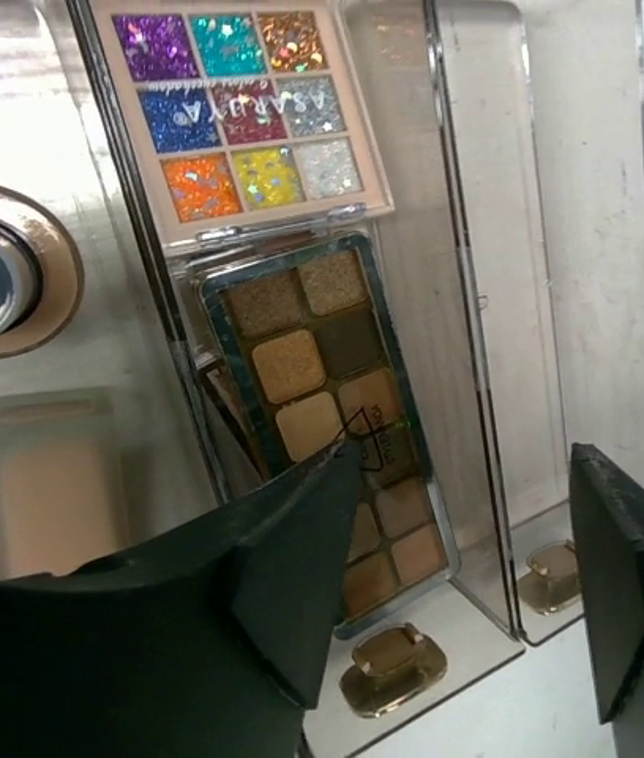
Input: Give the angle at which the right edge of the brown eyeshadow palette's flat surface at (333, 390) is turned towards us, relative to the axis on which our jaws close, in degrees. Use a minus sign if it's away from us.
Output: -32
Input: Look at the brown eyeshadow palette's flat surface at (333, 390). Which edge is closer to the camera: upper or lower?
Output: The upper edge
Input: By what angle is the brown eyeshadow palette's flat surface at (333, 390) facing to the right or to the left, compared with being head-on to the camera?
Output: 19° to the right
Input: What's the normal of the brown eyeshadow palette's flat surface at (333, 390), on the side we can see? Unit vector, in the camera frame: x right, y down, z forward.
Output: [0.29, 0.22, -0.93]
